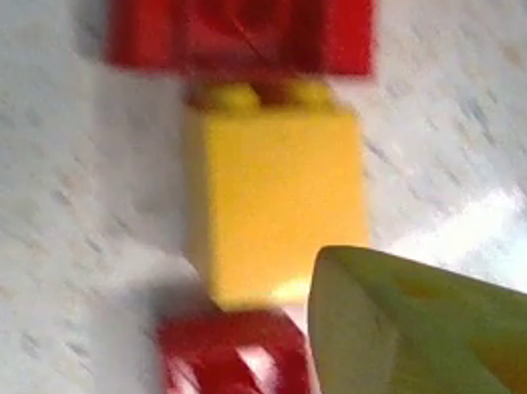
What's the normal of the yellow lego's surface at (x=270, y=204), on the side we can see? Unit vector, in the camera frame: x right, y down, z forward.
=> (0.27, 0.18, -0.95)
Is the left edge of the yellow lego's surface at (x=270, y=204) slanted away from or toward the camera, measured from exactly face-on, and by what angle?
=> Toward by 16 degrees.
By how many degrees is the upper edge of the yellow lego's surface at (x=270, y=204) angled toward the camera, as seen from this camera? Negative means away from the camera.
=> 11
